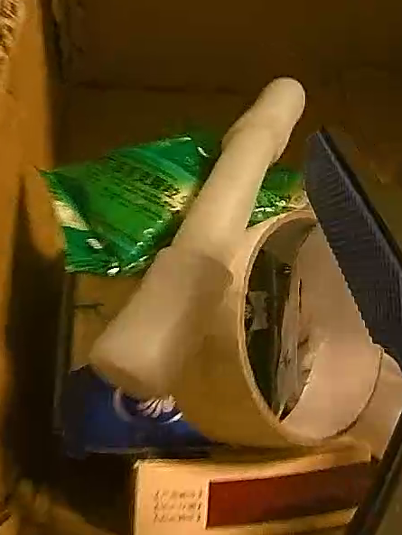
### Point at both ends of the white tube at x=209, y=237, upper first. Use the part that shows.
x=285, y=76 and x=123, y=390

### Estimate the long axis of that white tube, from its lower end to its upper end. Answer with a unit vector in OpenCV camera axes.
(0.37, -0.76, 0.53)

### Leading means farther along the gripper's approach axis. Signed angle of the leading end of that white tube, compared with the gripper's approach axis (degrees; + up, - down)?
13

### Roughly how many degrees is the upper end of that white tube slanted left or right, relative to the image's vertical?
27° right

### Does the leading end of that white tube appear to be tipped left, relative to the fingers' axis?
no

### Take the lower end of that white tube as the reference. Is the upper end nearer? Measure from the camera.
no

